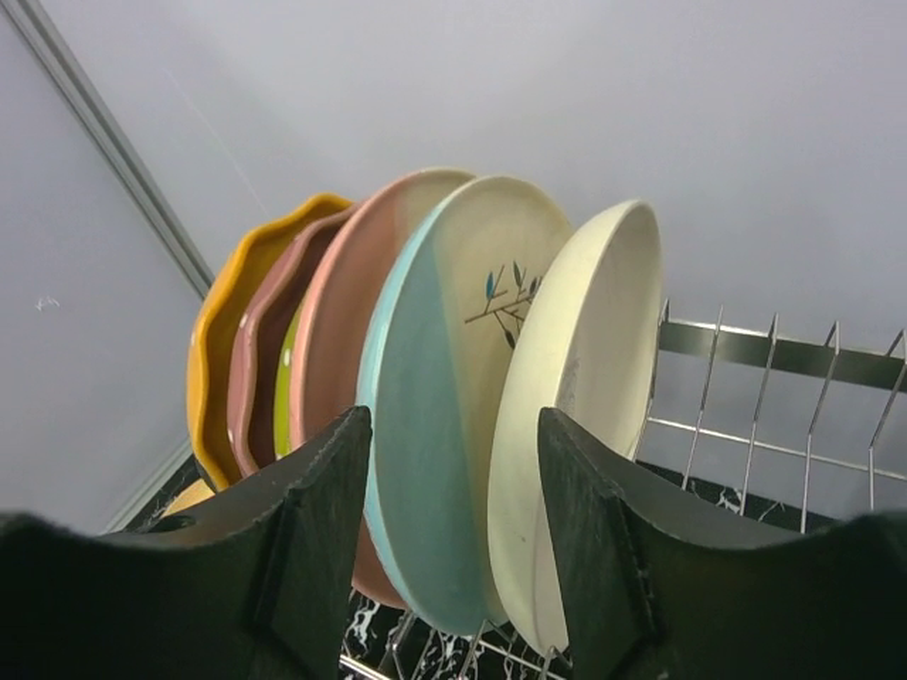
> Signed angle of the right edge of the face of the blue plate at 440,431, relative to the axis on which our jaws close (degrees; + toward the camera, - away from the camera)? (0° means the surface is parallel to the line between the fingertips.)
-57
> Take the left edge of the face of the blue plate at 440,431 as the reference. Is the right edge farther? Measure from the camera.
yes
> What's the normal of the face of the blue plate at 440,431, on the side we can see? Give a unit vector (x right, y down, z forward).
[0.83, -0.04, -0.56]
